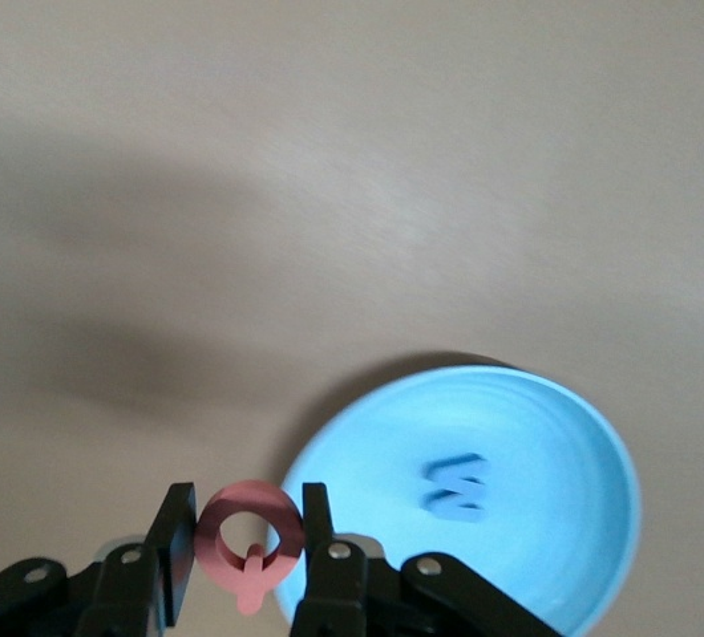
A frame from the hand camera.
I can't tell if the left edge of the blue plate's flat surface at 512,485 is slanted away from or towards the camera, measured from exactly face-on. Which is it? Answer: towards the camera
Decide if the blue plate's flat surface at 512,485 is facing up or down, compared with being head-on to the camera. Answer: down
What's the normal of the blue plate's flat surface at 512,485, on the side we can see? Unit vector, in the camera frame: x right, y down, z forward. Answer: [0.18, 0.24, -0.95]
